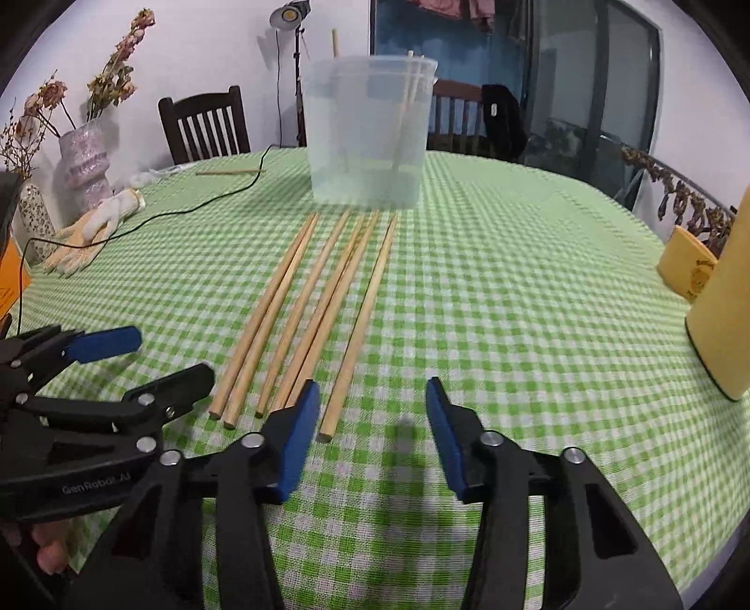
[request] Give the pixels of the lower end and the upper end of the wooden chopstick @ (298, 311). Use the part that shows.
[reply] (256, 415) and (347, 209)
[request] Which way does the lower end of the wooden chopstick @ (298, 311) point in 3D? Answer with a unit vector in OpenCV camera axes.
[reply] (-0.11, 0.66, -0.74)
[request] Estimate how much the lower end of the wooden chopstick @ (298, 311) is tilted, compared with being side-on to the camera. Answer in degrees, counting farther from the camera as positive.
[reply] -51
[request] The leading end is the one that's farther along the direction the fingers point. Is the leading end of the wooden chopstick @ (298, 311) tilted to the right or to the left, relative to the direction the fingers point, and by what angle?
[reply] right by 8 deg
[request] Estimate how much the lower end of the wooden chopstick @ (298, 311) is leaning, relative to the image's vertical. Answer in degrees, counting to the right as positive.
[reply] -24
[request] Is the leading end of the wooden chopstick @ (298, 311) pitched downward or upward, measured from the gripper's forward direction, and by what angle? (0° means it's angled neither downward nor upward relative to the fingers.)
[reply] up by 28 deg
